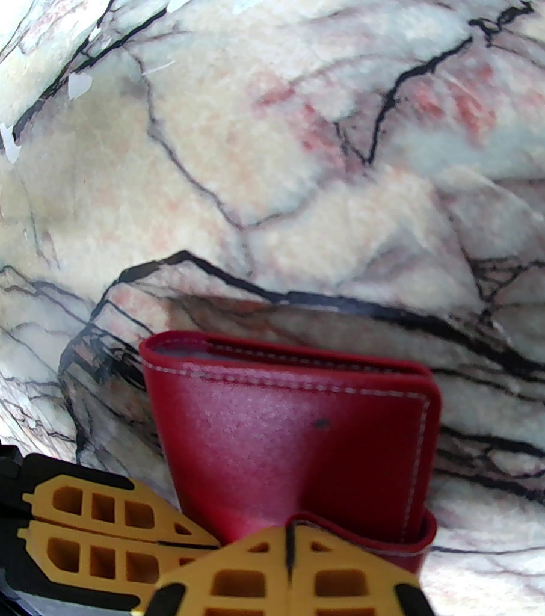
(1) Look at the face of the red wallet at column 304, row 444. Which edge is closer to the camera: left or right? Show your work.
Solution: Normal (right, down, forward): (-0.35, 0.29, -0.89)
Result: Right
